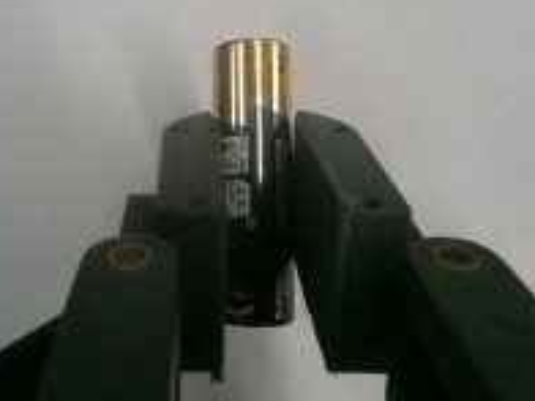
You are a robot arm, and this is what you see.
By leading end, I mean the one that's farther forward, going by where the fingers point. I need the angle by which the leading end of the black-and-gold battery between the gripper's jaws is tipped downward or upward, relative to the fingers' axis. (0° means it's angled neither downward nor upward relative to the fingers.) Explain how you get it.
Ends: upper column 260, row 39; lower column 258, row 326
Axis, lower to upper (right, down, forward): (0.01, -1.00, -0.07)
Fingers: (-0.11, -0.40, 0.91)
Result: 70 degrees upward
